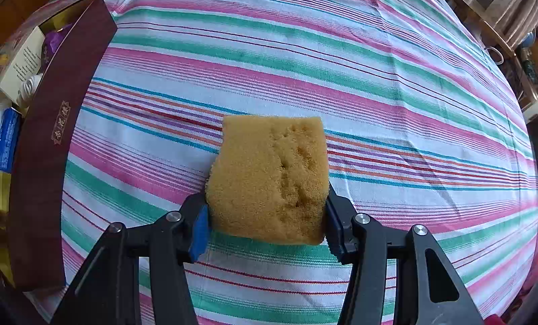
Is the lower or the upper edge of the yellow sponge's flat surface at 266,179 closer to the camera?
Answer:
Lower.
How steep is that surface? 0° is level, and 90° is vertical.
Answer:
2°.
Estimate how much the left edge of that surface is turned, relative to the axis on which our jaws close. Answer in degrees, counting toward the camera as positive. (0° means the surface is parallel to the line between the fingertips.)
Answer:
3
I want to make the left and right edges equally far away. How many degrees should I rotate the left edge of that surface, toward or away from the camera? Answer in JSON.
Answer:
{"turn": "away", "degrees": 3}
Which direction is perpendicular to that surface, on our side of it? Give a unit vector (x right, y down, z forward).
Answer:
x=0.07, y=-0.26, z=-0.96
